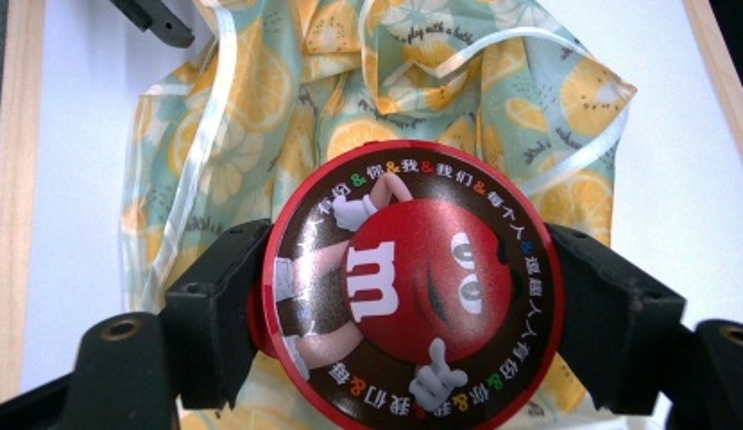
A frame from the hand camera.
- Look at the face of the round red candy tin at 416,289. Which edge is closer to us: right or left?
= Left
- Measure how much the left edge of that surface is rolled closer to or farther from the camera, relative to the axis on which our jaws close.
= Closer by 3 degrees
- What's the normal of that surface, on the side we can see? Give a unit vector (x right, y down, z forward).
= (0.09, -0.18, -0.98)
